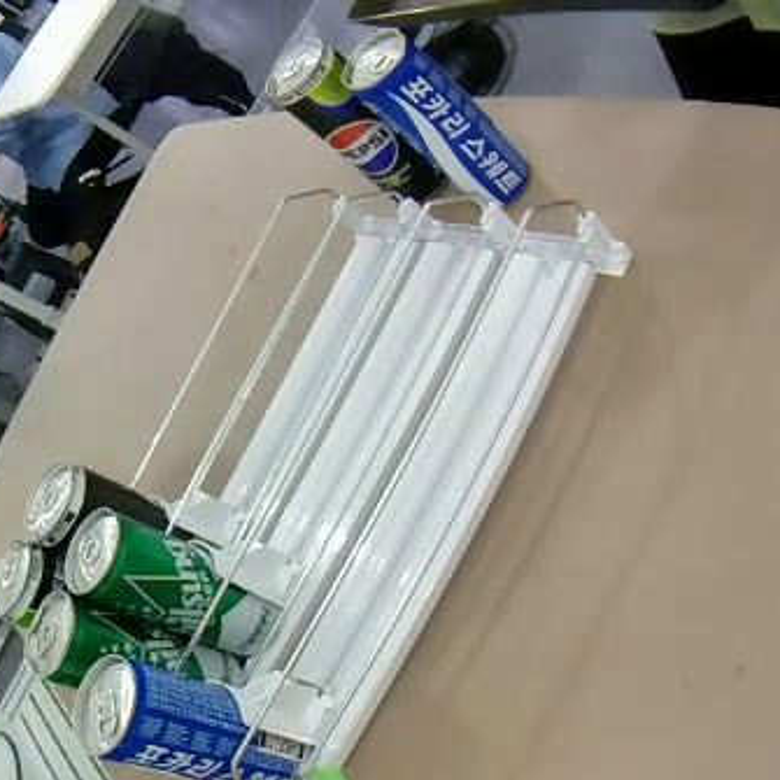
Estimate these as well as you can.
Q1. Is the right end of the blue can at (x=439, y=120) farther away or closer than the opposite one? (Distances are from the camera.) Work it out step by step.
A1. Ends: right (x=516, y=198); left (x=359, y=45)
Axis, left to right (right, down, forward): (0.64, 0.51, 0.57)
Result: Farther away.

